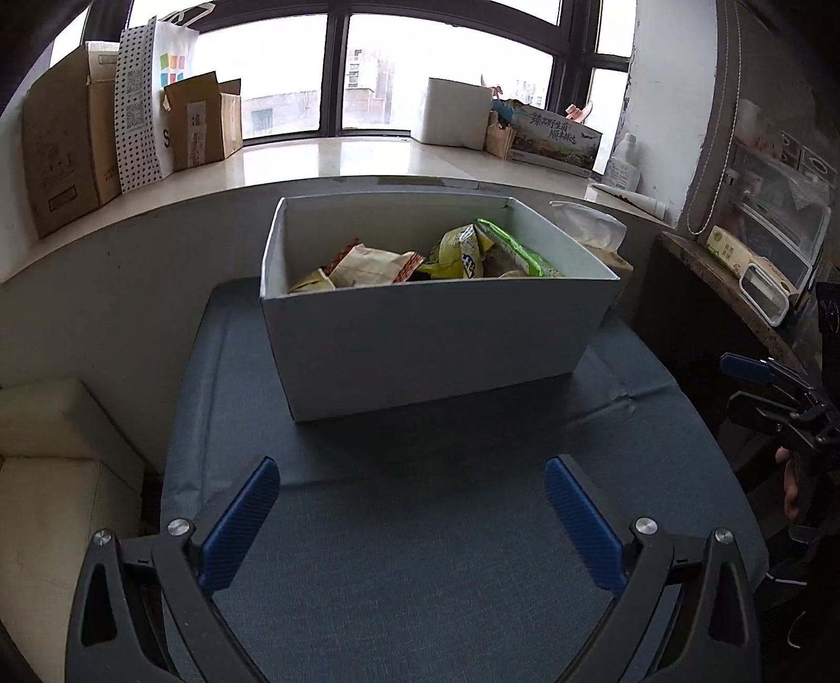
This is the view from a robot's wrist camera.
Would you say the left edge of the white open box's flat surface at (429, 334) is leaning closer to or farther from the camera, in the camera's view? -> Closer.
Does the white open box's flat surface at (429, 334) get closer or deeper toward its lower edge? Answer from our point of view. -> Deeper.
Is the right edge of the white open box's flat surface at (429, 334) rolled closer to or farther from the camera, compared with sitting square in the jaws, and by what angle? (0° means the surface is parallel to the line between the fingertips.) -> Farther by 16°.
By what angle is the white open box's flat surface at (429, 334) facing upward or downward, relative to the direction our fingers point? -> Down by 32°.
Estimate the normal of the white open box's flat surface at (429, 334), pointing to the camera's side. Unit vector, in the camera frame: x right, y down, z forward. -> [0.30, 0.66, -0.69]
